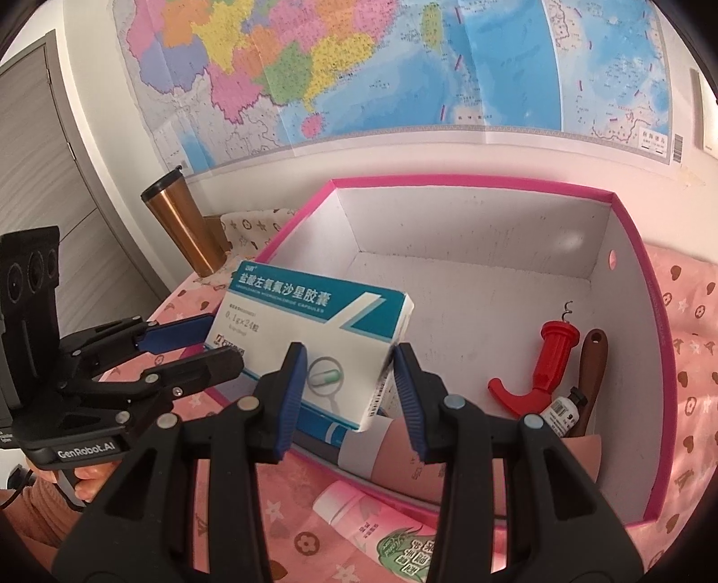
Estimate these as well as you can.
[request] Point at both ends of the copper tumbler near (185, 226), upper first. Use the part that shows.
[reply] (158, 178) and (215, 272)
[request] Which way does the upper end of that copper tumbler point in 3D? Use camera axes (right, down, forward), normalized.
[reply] x=-0.21, y=-0.67, z=-0.71
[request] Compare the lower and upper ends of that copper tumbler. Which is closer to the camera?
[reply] the upper end
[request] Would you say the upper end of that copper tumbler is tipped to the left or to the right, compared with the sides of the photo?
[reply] to the left
